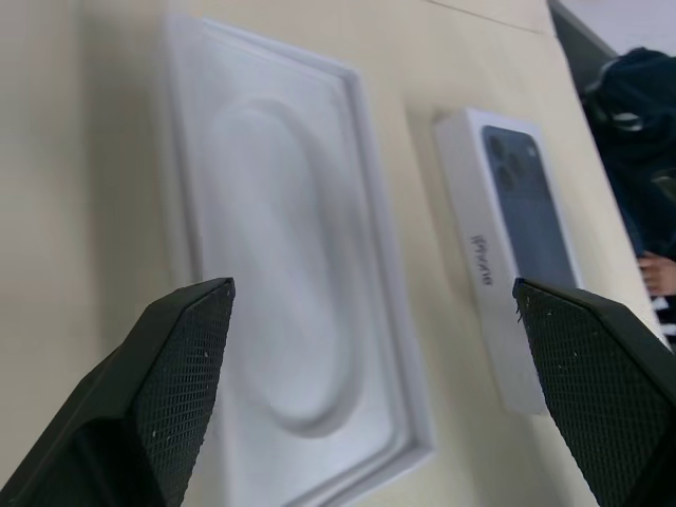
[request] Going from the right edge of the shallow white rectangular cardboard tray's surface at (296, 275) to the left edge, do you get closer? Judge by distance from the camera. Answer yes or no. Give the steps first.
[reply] Normal (right, down, forward): [0.68, -0.24, -0.69]
Result: Yes.
